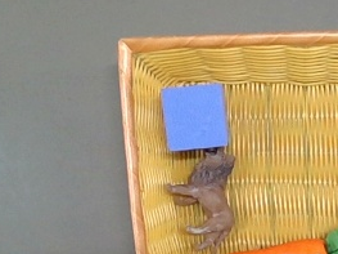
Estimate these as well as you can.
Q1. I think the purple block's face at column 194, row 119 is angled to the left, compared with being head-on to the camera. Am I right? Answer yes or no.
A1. Yes.

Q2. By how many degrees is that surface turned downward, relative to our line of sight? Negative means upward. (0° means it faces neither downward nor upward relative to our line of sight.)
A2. -4

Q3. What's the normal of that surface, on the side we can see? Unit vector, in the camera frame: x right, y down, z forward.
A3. x=-0.21, y=-0.05, z=-0.98

